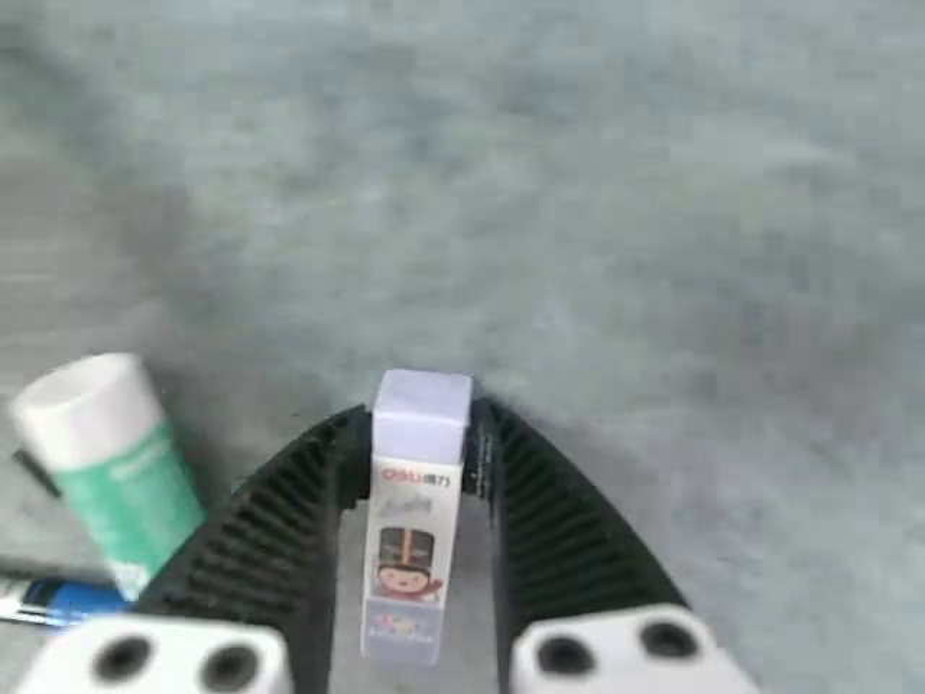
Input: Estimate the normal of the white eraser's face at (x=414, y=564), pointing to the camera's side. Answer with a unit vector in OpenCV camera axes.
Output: [-0.08, 0.52, -0.85]
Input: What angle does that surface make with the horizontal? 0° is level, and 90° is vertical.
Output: 3 degrees
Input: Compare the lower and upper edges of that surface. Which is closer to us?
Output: The upper edge
